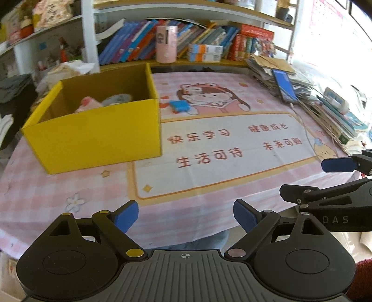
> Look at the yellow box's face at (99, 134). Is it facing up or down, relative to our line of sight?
down
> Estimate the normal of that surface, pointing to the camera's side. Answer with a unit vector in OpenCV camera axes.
(0.26, 0.69, -0.68)
